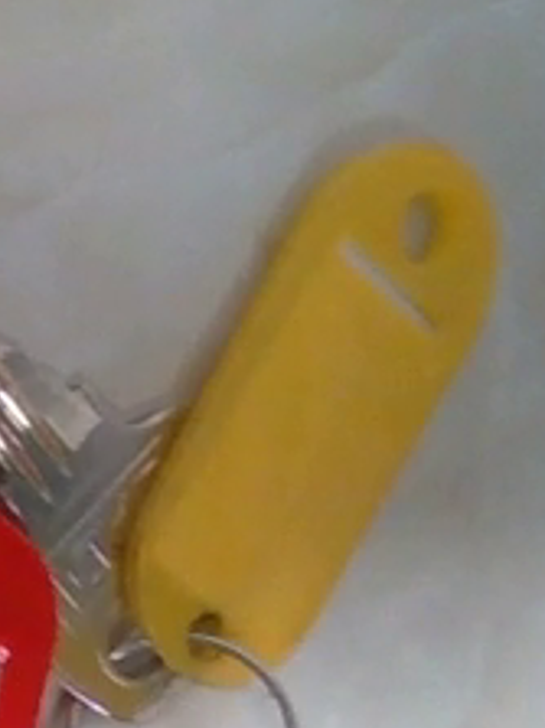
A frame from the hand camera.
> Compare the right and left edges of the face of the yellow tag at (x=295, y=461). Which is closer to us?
The left edge
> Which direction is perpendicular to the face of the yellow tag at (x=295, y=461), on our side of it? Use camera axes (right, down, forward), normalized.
x=0.73, y=0.07, z=-0.68
